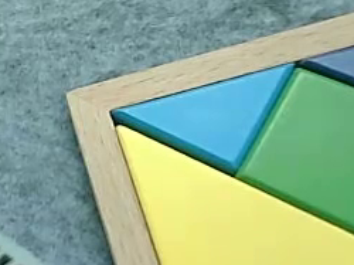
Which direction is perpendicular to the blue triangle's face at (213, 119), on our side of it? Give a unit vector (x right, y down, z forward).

x=0.04, y=-0.42, z=-0.91

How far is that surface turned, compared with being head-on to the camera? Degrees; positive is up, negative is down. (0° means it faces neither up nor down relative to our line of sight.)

26

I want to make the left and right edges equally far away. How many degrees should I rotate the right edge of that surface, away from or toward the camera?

turn it toward the camera by 5 degrees

